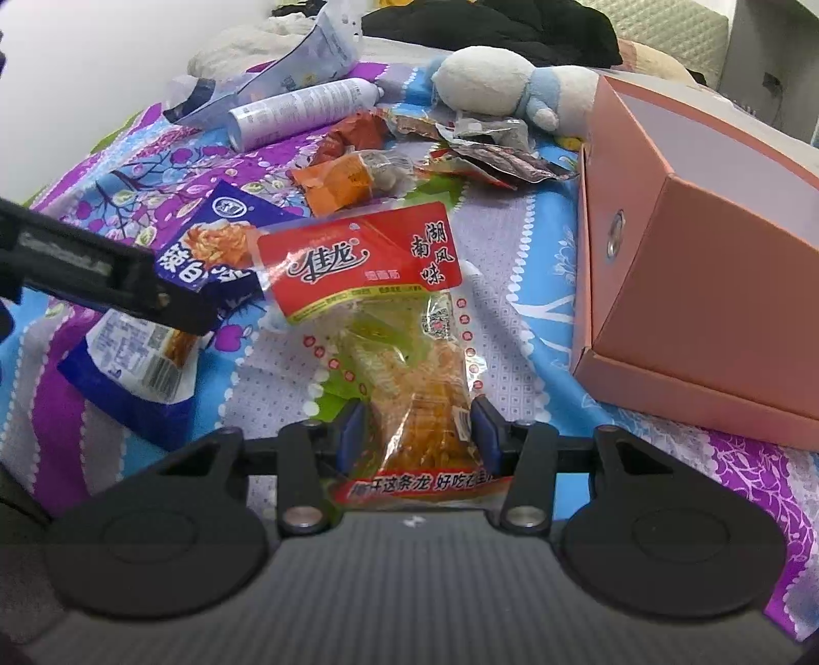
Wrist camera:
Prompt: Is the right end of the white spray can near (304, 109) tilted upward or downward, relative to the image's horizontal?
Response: upward

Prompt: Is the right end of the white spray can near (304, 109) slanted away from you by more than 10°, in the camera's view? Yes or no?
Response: yes

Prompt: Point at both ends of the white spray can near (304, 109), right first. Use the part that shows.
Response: (382, 89) and (228, 137)

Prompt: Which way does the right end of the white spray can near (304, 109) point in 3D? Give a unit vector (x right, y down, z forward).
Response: (0.71, -0.54, 0.45)

